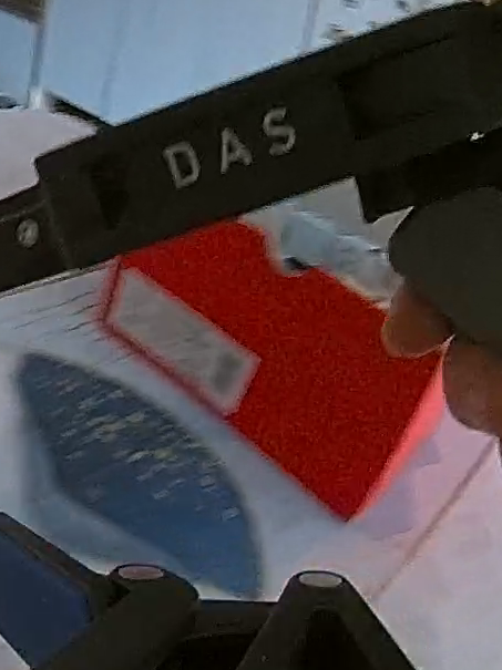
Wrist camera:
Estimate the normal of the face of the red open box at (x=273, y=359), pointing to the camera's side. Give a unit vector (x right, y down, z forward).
(-0.47, 0.25, -0.84)
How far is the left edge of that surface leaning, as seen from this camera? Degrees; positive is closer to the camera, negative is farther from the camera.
-28
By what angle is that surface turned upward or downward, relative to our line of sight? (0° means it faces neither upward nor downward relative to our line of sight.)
18 degrees down.
